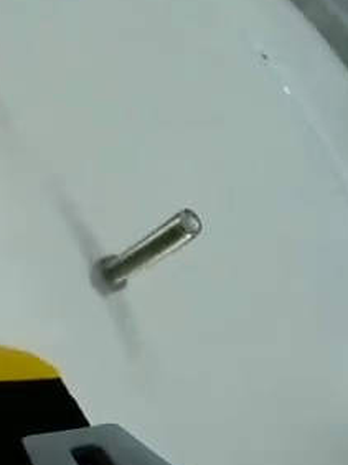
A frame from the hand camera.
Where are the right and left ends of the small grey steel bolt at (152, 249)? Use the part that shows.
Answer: (198, 217) and (104, 278)
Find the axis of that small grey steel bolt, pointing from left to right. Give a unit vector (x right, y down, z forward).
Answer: [0.59, -0.36, -0.72]
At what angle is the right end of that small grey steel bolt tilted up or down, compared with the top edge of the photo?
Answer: up by 33°
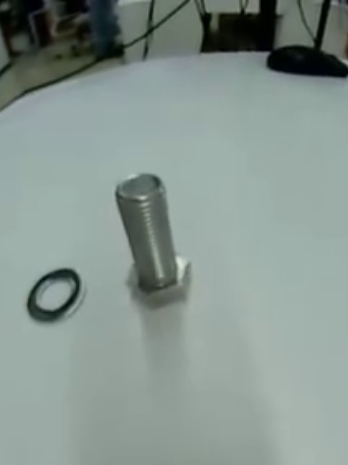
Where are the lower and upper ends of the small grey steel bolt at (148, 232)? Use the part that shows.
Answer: (162, 289) and (136, 175)
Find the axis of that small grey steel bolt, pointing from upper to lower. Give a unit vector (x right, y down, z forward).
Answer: [0.12, 0.72, 0.68]
